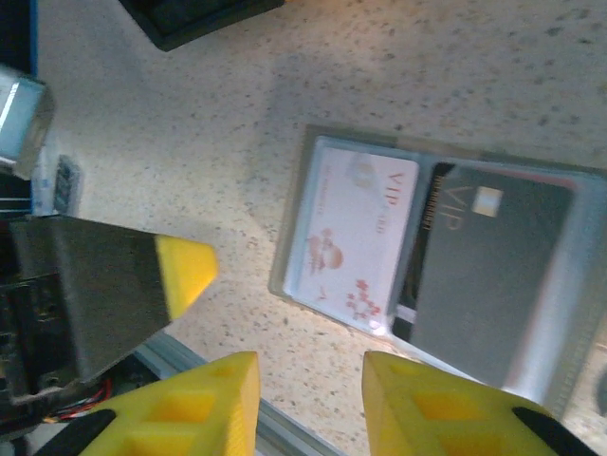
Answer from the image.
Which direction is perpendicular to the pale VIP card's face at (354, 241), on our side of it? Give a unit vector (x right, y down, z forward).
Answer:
[-0.65, 0.03, -0.76]
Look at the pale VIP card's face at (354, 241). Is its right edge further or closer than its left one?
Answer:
closer
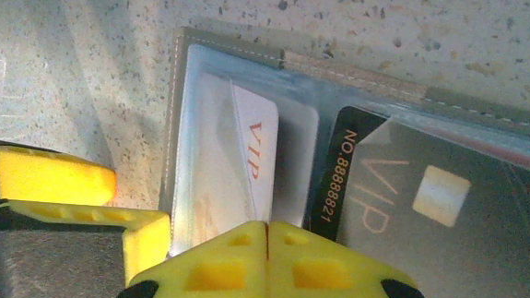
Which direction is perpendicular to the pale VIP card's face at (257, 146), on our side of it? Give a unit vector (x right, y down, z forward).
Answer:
[-0.75, 0.00, -0.66]
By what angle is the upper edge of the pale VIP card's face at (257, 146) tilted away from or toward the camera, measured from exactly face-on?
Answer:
0°
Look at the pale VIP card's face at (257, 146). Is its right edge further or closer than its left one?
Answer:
closer
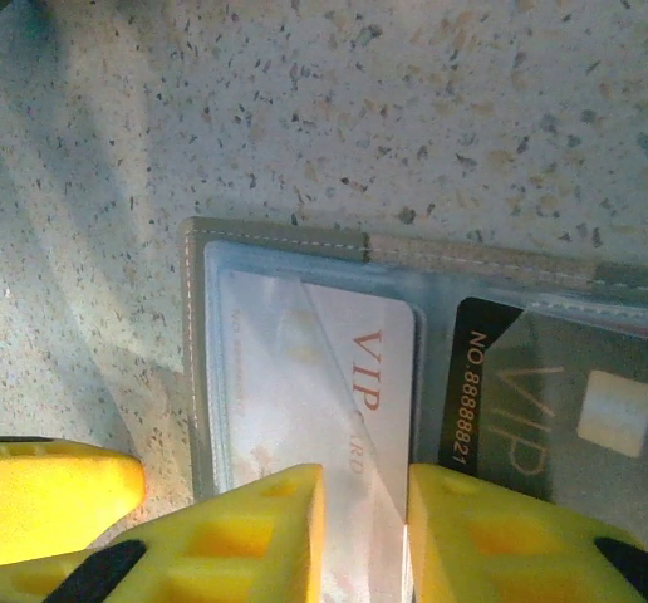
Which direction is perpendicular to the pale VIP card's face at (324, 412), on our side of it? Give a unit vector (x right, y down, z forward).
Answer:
[-0.66, 0.13, -0.74]
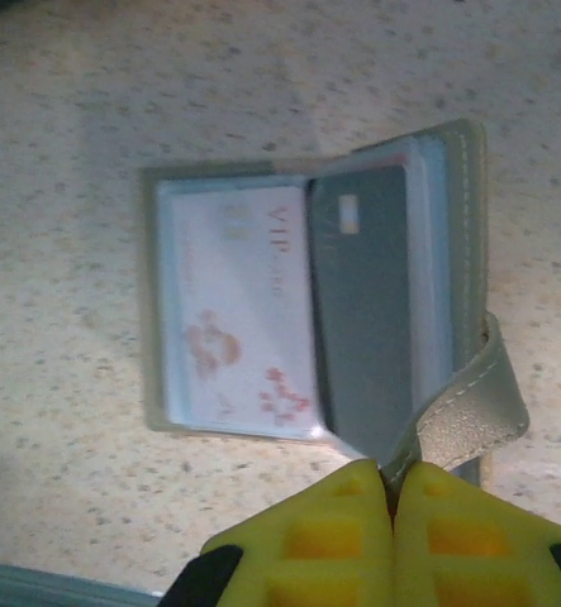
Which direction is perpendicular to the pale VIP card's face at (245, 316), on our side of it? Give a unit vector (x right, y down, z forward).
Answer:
[-0.51, 0.13, -0.85]
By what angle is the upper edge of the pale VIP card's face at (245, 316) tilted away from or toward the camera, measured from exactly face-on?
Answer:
toward by 10°
